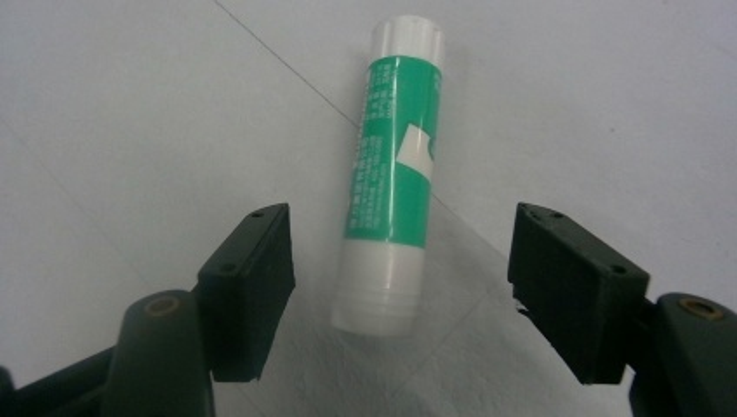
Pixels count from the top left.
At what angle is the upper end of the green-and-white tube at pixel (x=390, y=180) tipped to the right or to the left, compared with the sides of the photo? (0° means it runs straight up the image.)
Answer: Right by 7°
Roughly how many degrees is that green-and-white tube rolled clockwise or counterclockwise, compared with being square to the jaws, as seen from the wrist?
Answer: CW by 8°
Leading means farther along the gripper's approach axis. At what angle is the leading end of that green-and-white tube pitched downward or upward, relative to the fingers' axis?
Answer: Up by 63°
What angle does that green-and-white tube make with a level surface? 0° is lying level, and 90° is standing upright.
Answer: 0°
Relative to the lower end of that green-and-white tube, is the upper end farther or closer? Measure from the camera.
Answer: Farther
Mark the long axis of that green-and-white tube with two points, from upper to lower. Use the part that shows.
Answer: (x=409, y=16) and (x=371, y=334)
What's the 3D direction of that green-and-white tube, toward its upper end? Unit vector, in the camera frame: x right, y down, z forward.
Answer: (0.12, -0.98, 0.15)
